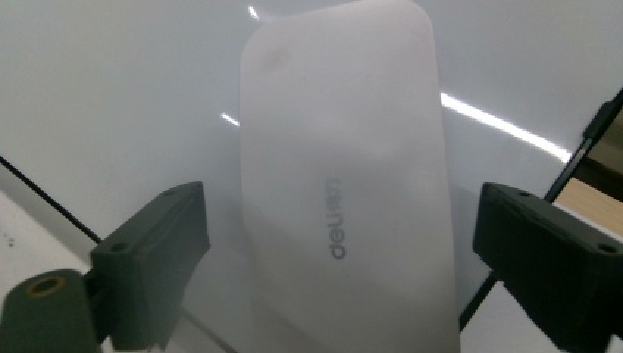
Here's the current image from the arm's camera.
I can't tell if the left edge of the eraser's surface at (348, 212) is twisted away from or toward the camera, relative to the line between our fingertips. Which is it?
Away.
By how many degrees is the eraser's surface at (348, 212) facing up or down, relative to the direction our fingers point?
17° up.
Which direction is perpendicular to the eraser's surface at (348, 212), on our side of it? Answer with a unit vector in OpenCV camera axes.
x=-0.24, y=0.01, z=-0.97
